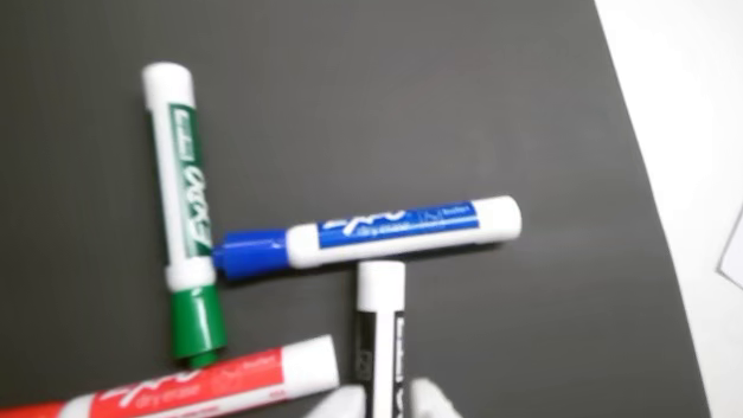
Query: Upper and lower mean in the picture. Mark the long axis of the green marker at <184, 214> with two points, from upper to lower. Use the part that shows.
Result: <168, 63> and <201, 367>
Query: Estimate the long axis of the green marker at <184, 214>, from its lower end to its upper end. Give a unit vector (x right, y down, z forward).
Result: (-0.19, -0.97, 0.14)
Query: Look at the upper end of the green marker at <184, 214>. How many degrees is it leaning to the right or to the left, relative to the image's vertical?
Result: To the left by 6 deg
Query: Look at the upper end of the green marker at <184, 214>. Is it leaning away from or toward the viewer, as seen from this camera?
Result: Away from the viewer
